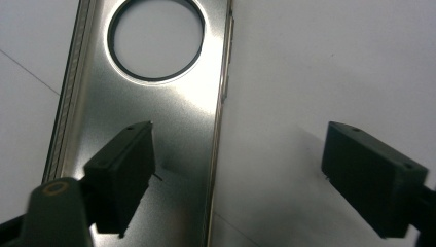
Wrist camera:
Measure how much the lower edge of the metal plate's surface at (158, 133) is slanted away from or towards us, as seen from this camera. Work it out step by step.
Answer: Normal (right, down, forward): x=-0.03, y=-0.16, z=-0.99
Result: 7 degrees towards.
